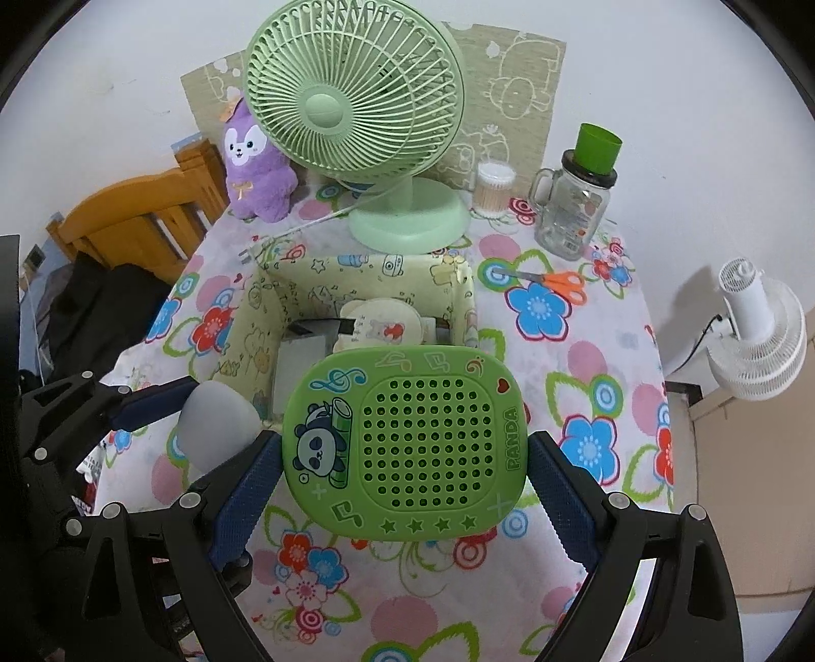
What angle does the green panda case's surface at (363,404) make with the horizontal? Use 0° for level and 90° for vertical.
12°
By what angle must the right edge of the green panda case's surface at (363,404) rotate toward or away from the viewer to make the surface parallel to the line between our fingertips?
turn it 1° away from the viewer
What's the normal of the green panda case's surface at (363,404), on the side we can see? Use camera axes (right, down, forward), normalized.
x=0.00, y=-0.35, z=-0.94
